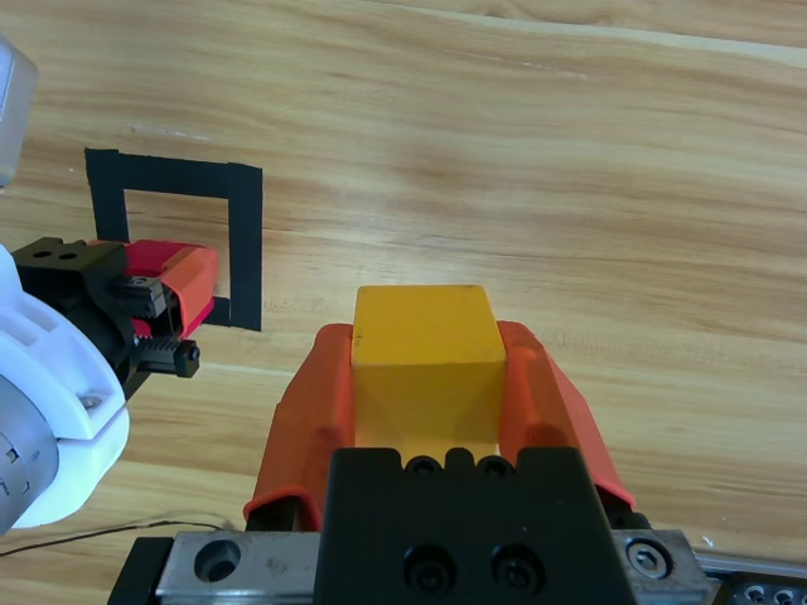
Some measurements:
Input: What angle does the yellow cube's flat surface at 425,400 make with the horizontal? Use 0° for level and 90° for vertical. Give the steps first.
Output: Normal (right, down, forward): [0.02, 0.48, -0.88]
Up: [-0.04, 0.36, -0.93]
Result: 8°
